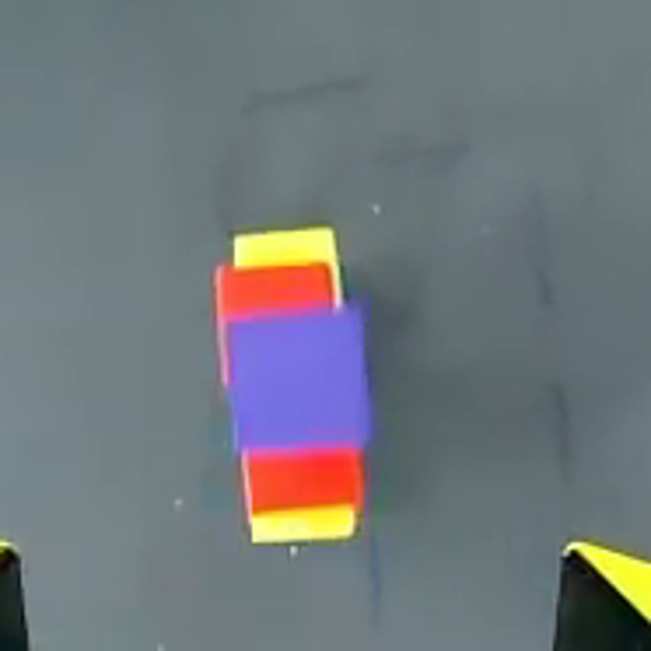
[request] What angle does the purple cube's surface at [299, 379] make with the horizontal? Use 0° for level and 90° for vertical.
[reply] 4 degrees
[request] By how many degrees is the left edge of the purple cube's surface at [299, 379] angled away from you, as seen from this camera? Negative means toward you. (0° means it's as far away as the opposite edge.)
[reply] 2
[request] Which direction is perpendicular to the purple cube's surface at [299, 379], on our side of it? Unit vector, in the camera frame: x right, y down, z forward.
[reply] x=0.00, y=-0.11, z=-0.99
